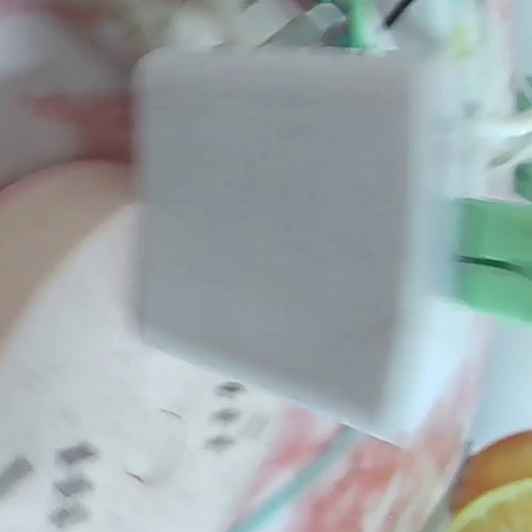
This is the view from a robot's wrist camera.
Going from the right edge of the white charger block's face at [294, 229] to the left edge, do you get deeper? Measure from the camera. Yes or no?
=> yes
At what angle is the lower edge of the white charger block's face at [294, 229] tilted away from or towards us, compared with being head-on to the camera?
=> away from us by 5°
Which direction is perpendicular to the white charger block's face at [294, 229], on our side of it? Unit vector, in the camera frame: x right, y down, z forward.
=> (-0.51, 0.11, -0.85)
